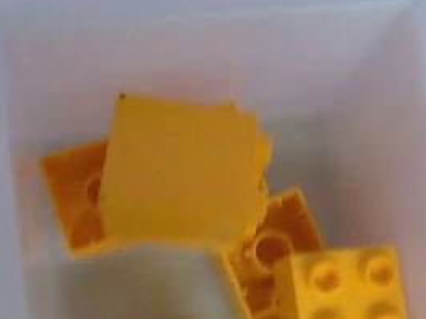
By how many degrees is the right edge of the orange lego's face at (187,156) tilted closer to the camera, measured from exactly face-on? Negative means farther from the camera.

-5

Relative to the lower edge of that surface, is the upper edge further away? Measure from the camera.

yep

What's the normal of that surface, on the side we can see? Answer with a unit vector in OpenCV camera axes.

x=0.13, y=-0.28, z=-0.95

